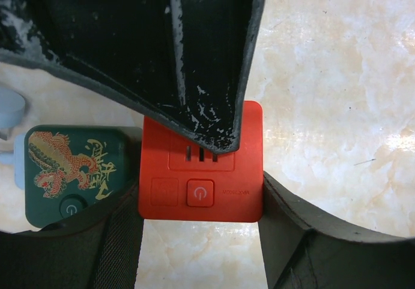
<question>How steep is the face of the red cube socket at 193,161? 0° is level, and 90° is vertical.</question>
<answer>13°</answer>
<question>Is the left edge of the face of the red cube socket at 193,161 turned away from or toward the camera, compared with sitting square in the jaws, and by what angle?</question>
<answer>Away by 1°</answer>
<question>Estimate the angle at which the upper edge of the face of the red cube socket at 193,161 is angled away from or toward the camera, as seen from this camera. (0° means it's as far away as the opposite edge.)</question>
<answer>Away by 6°</answer>
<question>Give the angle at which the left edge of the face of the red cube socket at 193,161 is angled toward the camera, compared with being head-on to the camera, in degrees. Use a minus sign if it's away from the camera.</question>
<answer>-3</answer>
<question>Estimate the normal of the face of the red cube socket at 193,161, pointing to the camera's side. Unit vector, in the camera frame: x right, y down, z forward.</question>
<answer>[0.00, -0.17, -0.99]</answer>
